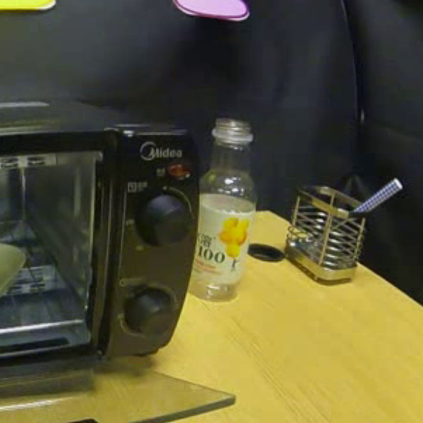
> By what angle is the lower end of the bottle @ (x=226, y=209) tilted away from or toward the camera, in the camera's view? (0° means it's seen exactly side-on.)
7° away
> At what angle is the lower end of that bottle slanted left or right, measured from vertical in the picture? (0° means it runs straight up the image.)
4° left
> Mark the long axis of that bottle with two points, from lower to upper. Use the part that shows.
(x=214, y=301) and (x=227, y=117)
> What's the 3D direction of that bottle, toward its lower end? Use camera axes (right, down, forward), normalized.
[-0.09, 0.99, 0.13]
